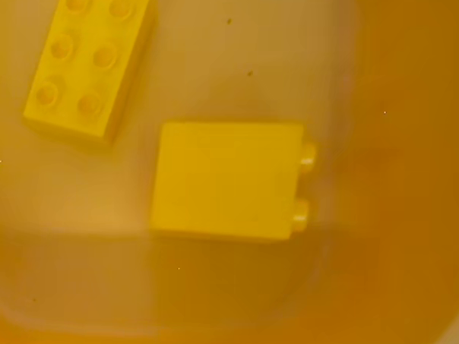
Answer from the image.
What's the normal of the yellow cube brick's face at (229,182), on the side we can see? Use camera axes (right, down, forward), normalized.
x=0.10, y=-0.17, z=-0.98
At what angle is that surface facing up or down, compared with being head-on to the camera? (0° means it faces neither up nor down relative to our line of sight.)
up by 9 degrees
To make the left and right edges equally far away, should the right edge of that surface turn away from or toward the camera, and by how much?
turn it toward the camera by 6 degrees
